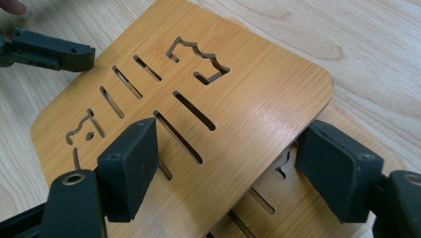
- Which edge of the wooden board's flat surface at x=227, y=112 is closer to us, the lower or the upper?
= The lower edge.
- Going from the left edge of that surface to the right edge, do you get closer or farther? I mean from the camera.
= Closer.
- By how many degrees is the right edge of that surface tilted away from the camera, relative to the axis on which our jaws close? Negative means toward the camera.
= -17
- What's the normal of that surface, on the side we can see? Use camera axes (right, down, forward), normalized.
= [-0.29, -0.32, -0.90]
